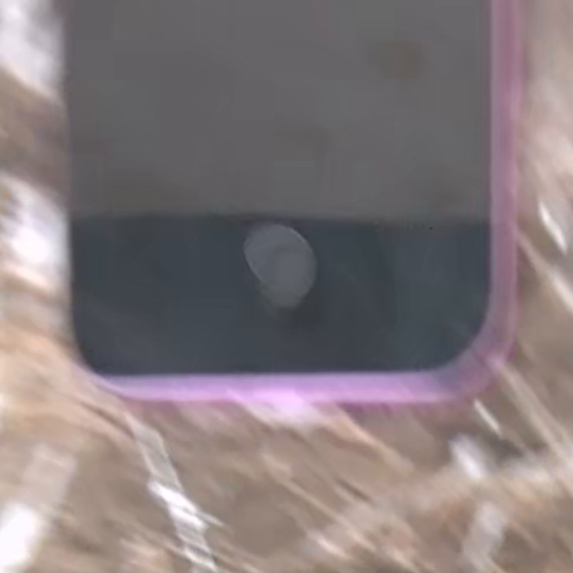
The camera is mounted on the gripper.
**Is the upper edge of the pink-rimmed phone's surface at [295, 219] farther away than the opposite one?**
yep

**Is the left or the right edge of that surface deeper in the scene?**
left

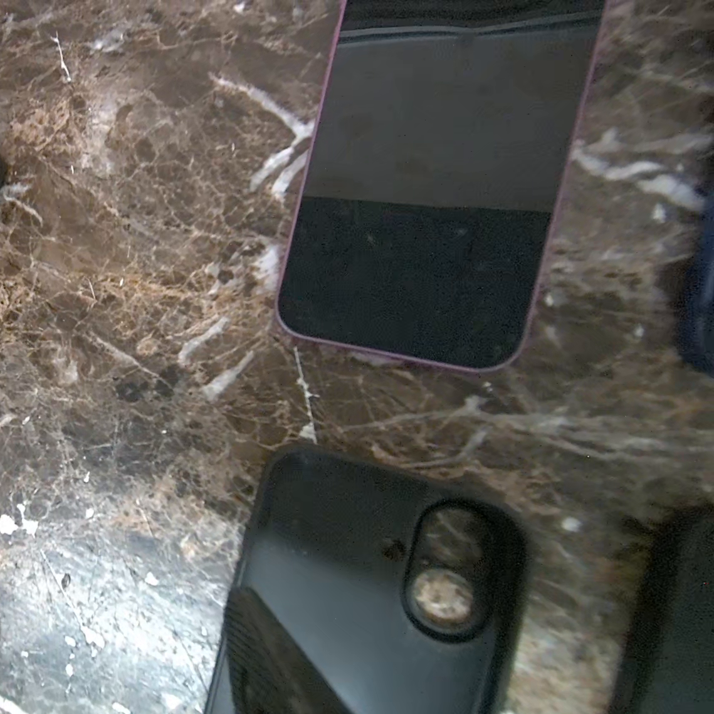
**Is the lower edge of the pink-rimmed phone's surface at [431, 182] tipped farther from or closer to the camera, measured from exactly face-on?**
closer

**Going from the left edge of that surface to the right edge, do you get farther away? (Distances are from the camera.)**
yep

